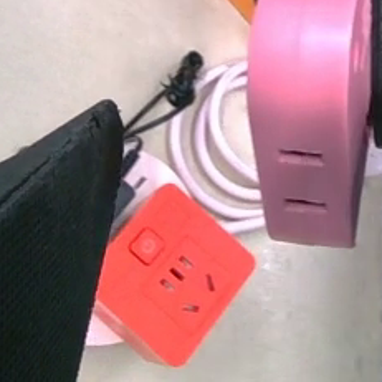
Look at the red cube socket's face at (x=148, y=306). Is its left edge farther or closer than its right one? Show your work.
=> Normal (right, down, forward): (0.24, -0.15, -0.96)
Result: closer
